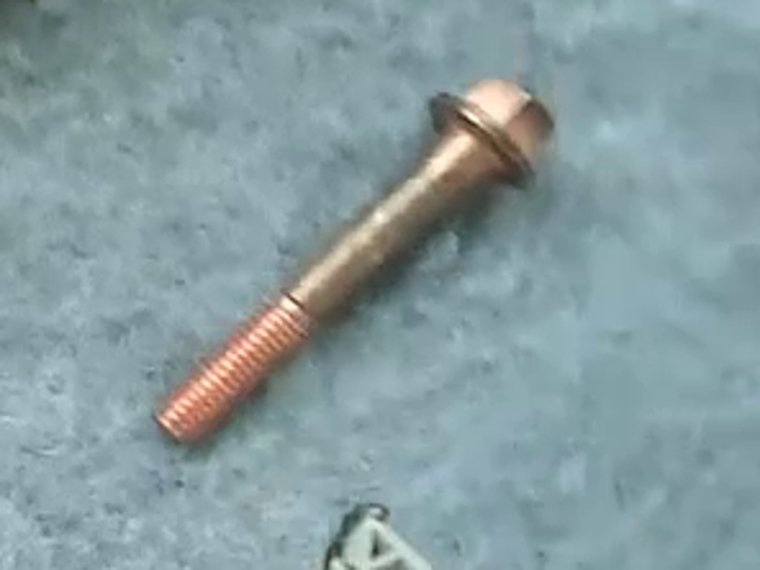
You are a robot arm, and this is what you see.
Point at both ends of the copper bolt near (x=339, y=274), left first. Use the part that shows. (x=168, y=433) and (x=531, y=95)
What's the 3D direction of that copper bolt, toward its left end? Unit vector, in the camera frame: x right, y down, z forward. x=-0.70, y=0.70, z=-0.14
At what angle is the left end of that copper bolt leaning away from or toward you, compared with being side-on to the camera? 7 deg toward.
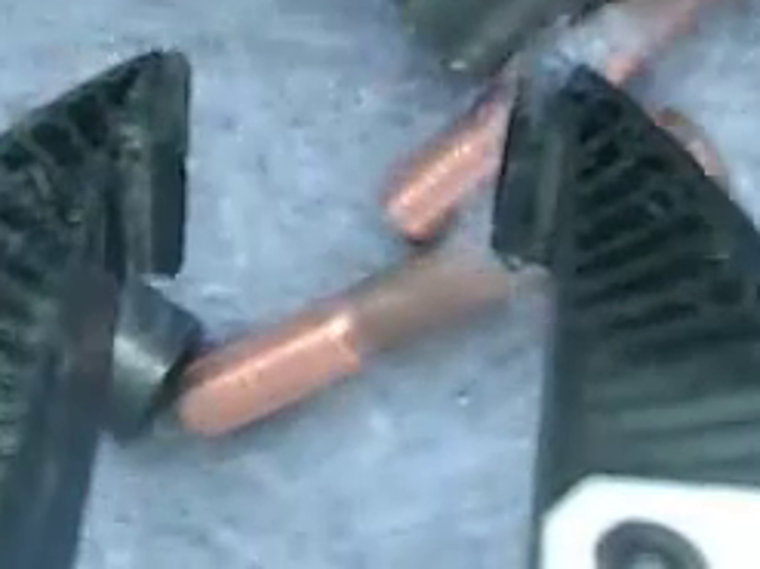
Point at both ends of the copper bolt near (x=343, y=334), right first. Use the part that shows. (x=503, y=256) and (x=179, y=415)
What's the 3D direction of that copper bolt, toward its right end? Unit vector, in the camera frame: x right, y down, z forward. x=0.81, y=-0.39, z=-0.43
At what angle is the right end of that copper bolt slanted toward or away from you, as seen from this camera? 28 deg toward.
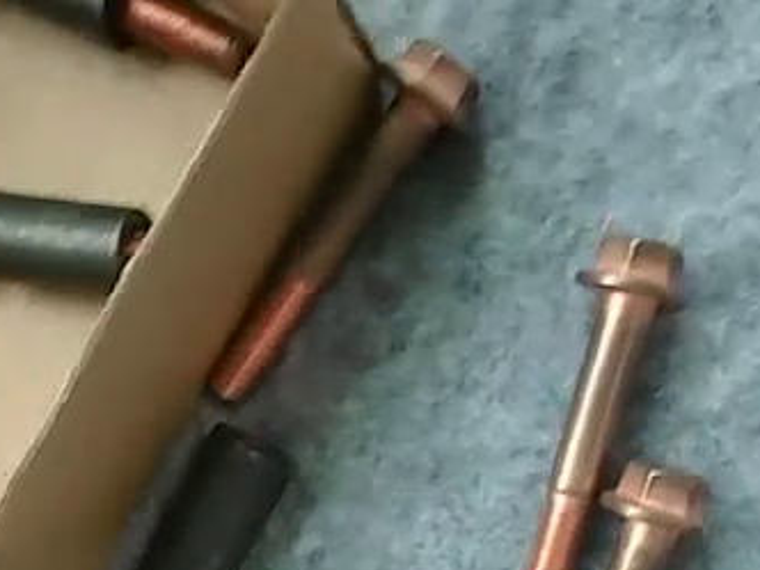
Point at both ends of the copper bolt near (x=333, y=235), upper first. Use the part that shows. (x=455, y=59) and (x=220, y=397)
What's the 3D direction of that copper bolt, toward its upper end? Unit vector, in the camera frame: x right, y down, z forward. x=0.60, y=-0.80, z=-0.08
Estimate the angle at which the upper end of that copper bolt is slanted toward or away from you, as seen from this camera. 4 deg toward.
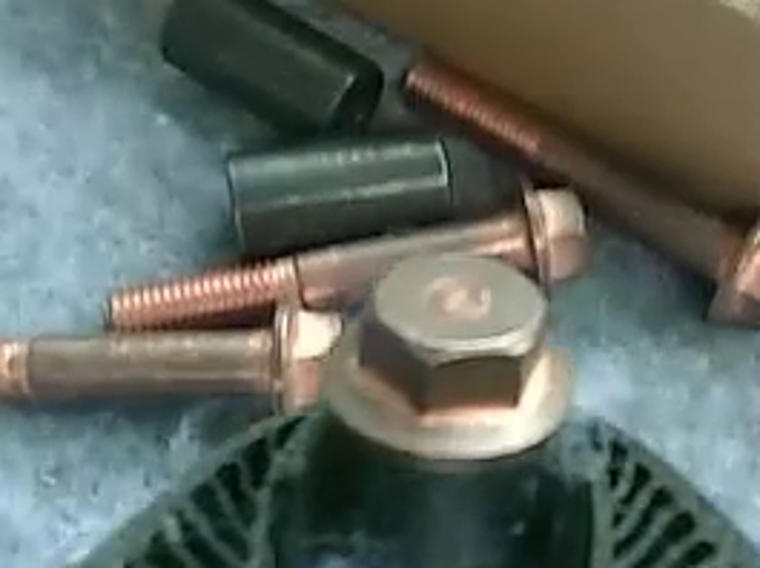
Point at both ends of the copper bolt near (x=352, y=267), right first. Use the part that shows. (x=583, y=217) and (x=107, y=321)
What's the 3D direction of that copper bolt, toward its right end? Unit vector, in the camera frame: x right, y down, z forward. x=0.98, y=-0.21, z=0.00
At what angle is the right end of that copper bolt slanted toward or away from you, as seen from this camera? 1 deg toward.
